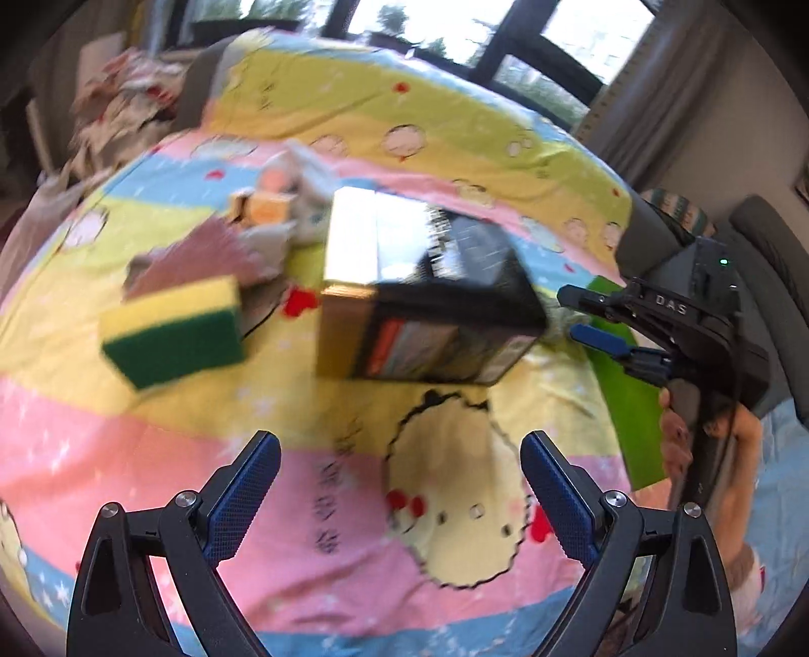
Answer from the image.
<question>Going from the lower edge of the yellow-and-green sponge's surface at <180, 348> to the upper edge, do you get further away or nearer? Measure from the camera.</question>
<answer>nearer</answer>
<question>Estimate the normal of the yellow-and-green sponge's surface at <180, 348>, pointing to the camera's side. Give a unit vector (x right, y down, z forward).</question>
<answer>x=0.46, y=0.80, z=-0.39</answer>
